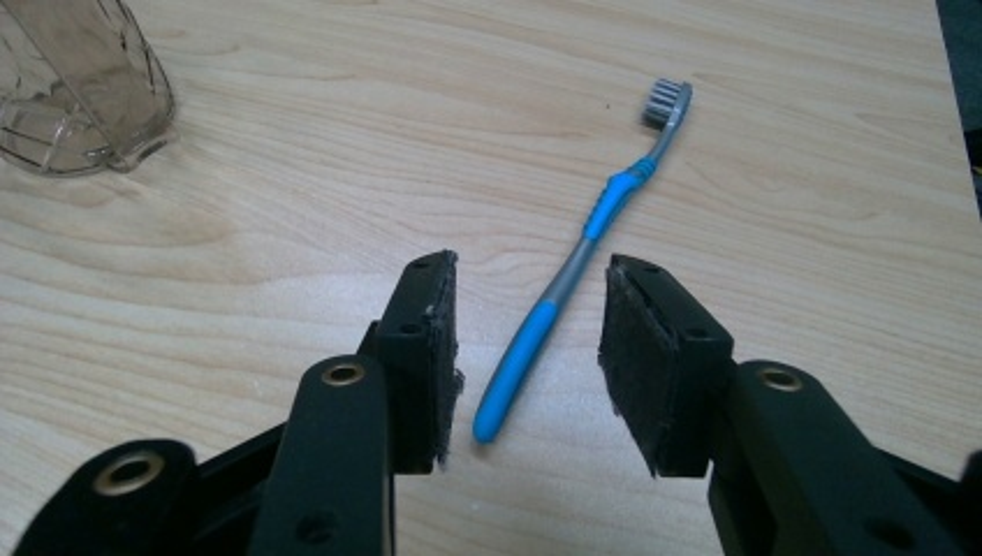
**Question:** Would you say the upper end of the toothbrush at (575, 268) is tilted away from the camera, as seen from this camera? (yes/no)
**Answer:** Yes.

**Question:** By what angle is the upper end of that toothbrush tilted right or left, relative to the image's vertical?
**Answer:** Right by 33 degrees.

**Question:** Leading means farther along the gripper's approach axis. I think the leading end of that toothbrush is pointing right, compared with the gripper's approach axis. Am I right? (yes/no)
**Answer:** Yes.

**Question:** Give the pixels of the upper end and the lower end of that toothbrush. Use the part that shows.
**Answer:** (691, 85) and (468, 435)

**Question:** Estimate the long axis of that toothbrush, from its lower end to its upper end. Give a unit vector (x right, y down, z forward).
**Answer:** x=0.53, y=-0.71, z=0.47

